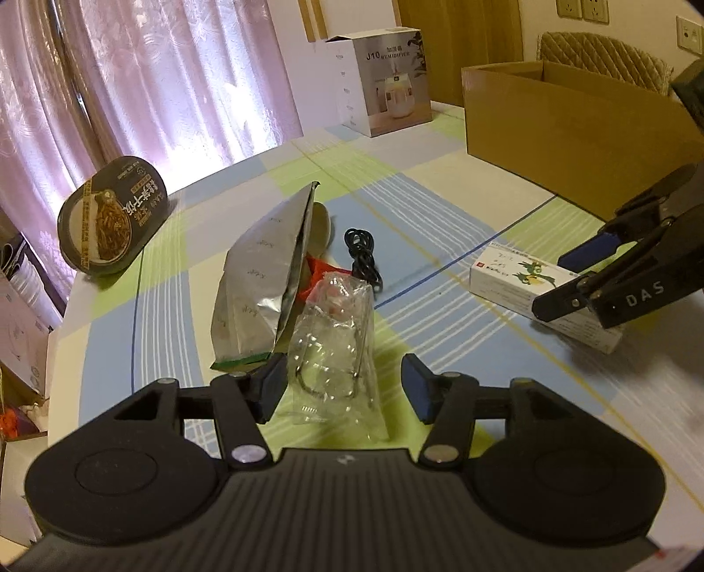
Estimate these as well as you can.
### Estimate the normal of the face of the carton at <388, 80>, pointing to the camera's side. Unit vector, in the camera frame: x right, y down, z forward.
[0.40, 0.59, -0.71]

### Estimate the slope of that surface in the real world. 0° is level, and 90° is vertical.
89 degrees

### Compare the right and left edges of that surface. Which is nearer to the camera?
Left

